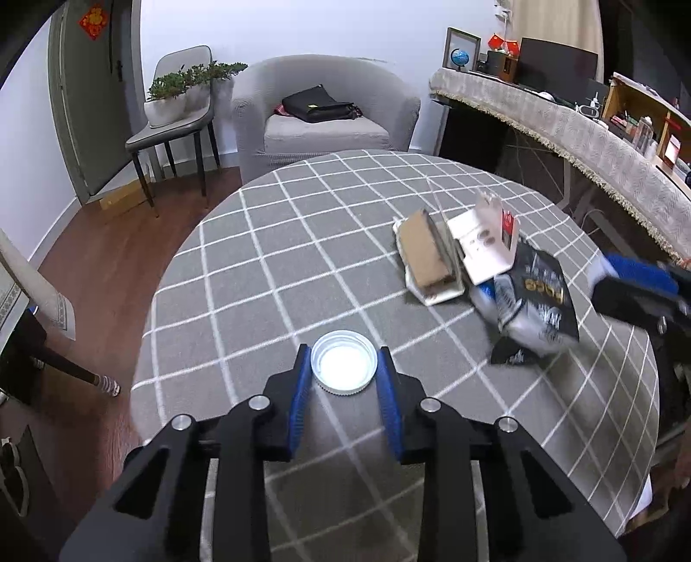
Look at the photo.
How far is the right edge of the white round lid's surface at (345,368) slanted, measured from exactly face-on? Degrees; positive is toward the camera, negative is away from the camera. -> -2
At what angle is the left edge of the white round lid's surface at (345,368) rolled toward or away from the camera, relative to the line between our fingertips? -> Toward the camera by 1°.
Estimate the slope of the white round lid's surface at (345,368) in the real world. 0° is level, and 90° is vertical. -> 15°.
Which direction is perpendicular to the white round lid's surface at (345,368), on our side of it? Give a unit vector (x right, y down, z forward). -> x=0.04, y=-0.45, z=-0.89
